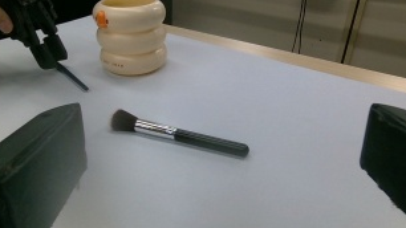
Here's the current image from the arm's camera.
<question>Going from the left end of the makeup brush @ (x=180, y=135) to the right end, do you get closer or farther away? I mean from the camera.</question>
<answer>closer</answer>
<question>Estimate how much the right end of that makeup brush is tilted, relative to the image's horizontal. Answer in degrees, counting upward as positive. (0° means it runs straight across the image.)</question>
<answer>-14</answer>
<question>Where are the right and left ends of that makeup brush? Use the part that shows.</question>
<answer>(x=248, y=152) and (x=111, y=118)</answer>
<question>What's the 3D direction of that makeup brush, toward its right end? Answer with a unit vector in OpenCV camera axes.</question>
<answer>[0.95, 0.20, -0.25]</answer>
